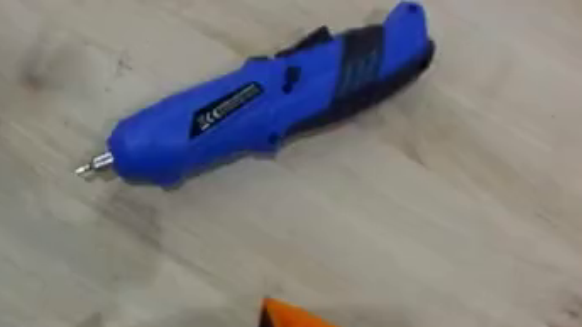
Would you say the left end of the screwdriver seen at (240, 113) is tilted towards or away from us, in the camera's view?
Towards.
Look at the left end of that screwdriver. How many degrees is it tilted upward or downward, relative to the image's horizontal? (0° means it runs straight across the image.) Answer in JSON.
{"direction": "down", "degrees": 21}
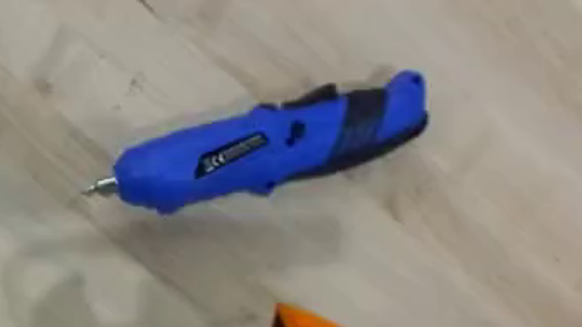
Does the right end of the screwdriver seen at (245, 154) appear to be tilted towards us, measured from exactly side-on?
No.
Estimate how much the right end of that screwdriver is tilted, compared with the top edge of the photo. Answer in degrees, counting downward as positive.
-14
